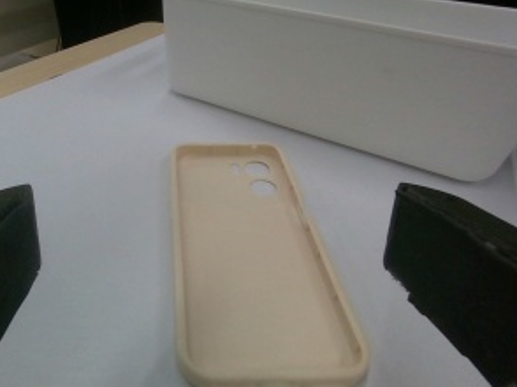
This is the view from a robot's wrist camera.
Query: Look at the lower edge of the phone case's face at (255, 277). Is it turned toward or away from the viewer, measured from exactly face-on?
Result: Toward the viewer.
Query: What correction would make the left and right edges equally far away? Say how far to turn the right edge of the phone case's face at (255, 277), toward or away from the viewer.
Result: Turn it 12° toward the viewer.
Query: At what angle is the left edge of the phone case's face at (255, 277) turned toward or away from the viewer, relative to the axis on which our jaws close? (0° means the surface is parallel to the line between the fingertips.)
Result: 1° toward the viewer.
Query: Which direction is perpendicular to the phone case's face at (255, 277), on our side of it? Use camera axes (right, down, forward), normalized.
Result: (0.15, -0.76, -0.64)
